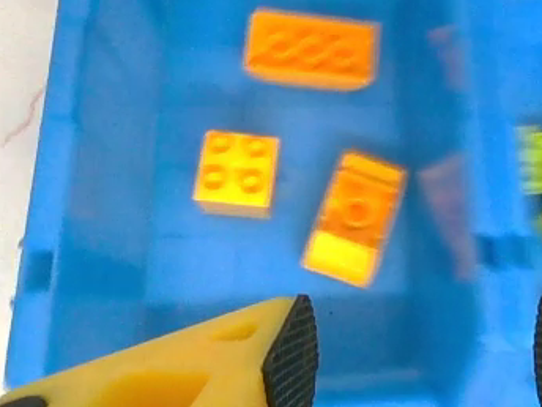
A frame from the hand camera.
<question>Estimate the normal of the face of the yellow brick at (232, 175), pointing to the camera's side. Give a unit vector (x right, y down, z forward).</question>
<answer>x=-0.13, y=-0.08, z=-0.99</answer>
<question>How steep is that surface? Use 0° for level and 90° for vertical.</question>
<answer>8 degrees</answer>
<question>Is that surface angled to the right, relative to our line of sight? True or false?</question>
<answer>false</answer>
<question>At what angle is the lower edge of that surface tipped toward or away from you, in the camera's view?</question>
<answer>7 degrees toward</answer>
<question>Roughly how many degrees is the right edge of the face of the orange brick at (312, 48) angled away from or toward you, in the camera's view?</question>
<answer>1 degree toward</answer>
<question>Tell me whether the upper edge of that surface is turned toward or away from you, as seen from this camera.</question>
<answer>away</answer>
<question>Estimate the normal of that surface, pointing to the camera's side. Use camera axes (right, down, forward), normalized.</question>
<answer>x=-0.08, y=-0.08, z=-0.99</answer>
